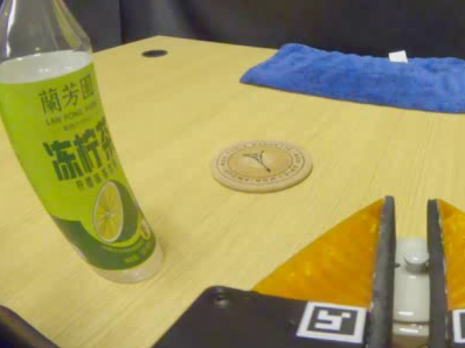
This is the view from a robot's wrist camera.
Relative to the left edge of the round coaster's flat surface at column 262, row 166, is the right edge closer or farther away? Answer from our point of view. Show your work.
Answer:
Normal (right, down, forward): [-0.14, -0.81, -0.57]
Result: closer
